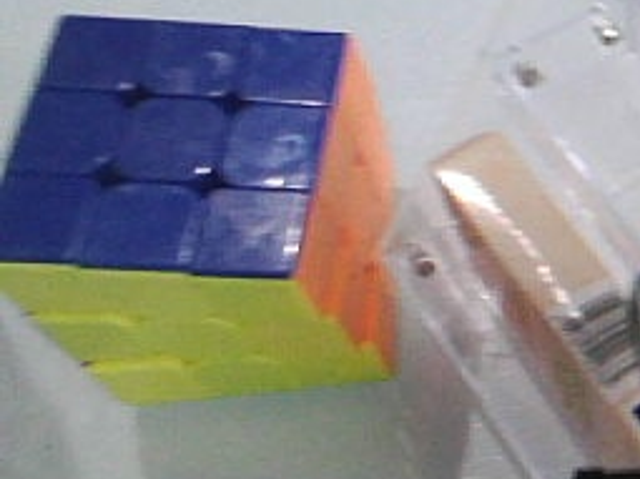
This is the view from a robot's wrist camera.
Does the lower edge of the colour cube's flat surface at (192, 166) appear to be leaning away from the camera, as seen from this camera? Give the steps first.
Normal (right, down, forward): (-0.24, -0.51, -0.83)
Result: No.
